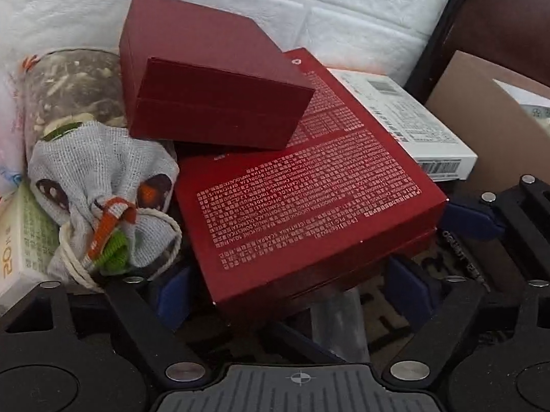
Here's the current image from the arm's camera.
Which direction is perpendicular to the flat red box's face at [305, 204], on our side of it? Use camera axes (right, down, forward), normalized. [-0.05, -0.58, -0.81]
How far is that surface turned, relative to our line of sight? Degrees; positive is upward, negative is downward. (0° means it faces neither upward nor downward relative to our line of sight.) 36
